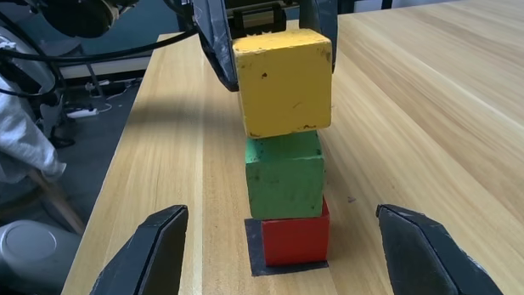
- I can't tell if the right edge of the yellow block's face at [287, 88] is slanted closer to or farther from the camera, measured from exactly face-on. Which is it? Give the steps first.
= Normal (right, down, forward): [0.11, 0.44, -0.89]
Result: farther from the camera
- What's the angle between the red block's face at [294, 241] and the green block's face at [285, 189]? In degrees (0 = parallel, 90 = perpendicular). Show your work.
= Normal (right, down, forward): [0.08, 0.47, -0.88]
Other normal: [0.05, 0.48, -0.87]
Result: 2°
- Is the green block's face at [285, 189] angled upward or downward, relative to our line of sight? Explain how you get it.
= Normal (right, down, forward): [0.05, 0.48, -0.87]
Result: downward
